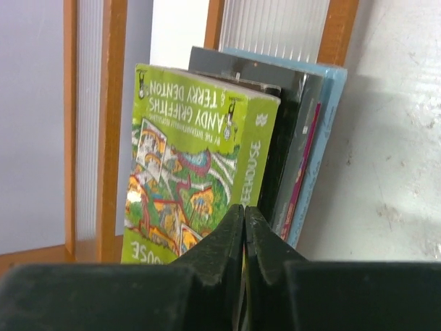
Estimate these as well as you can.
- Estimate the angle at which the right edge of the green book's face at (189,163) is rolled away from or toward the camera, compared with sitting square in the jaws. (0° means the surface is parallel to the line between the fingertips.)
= toward the camera by 48 degrees
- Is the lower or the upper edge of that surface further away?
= the lower edge
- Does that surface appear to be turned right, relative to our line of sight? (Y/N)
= N
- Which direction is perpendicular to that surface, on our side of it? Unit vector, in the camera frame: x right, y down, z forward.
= [-0.80, 0.08, -0.59]
